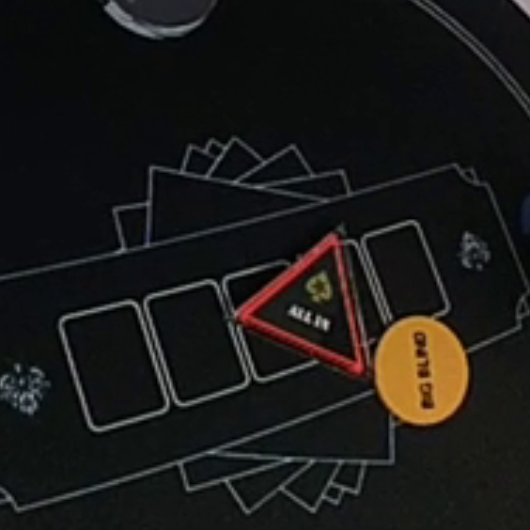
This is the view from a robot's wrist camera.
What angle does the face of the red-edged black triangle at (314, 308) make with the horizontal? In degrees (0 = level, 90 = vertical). 1 deg
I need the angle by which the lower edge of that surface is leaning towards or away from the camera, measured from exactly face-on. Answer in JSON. {"direction": "towards", "degrees": 13}
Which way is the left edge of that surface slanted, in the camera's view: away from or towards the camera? towards
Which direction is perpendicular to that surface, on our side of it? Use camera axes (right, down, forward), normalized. [0.42, -0.24, -0.87]
